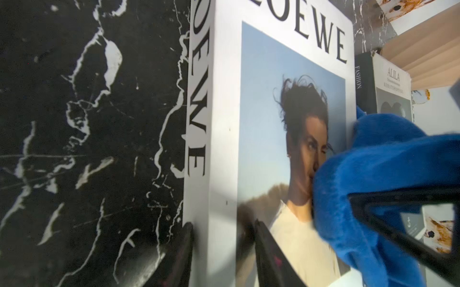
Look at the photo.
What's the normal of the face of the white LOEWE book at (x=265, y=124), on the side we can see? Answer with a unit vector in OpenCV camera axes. x=0.54, y=-0.03, z=-0.84
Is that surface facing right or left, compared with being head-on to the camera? right
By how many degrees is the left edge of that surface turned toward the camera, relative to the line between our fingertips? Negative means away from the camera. 31
